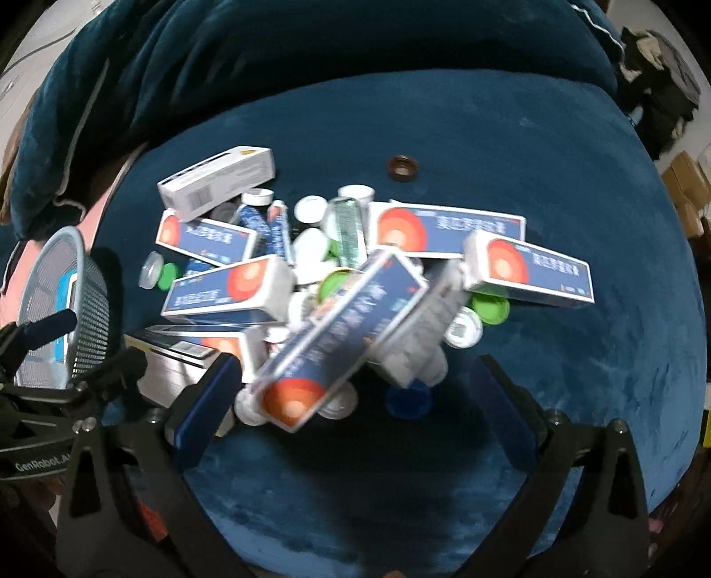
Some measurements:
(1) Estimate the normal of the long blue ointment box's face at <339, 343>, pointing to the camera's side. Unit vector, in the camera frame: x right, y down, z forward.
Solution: x=0.23, y=0.10, z=-0.97
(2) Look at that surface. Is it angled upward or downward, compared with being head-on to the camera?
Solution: down
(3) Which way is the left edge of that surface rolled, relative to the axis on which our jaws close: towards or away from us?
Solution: towards
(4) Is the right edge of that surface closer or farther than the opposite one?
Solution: farther
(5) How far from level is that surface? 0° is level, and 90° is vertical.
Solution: 31°
